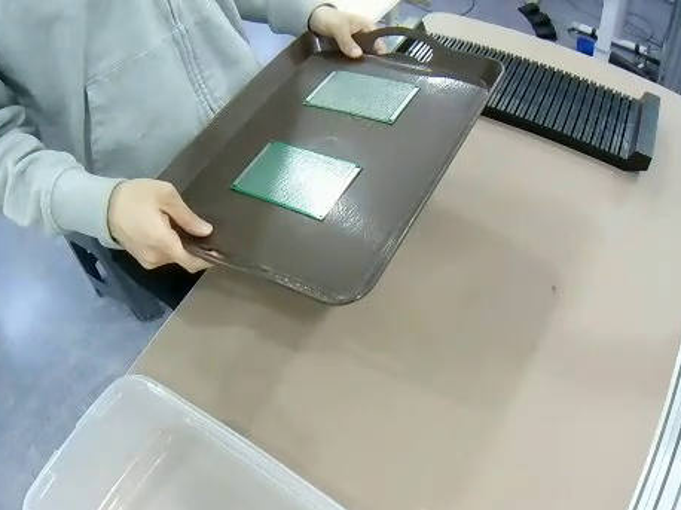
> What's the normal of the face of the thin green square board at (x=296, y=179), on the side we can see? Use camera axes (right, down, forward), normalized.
(-0.16, -0.60, -0.78)
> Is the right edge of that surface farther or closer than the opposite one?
closer
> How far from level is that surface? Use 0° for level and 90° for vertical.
5°
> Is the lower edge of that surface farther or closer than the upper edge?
closer
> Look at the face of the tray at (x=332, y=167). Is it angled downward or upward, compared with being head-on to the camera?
up
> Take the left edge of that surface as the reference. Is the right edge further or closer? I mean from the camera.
closer
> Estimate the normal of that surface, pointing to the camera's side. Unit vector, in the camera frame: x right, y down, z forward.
(-0.16, -0.60, -0.78)
